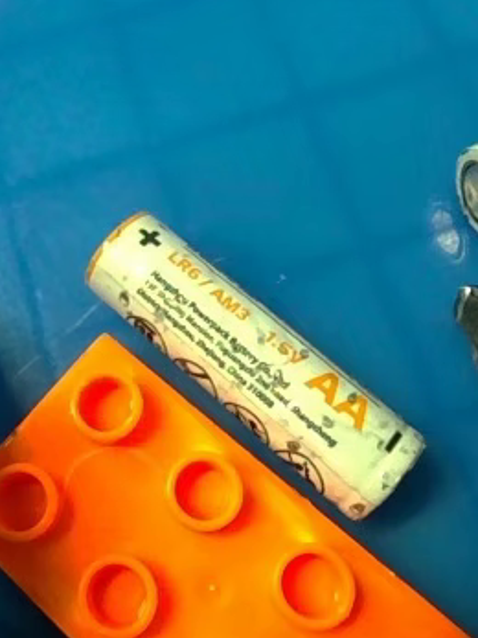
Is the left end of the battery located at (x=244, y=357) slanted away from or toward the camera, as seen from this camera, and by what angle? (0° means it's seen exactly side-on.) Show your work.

Ends: left (x=108, y=236); right (x=394, y=491)
Axis, right to left (right, down, forward): (-0.74, -0.66, 0.12)
Result: 5° away from the camera

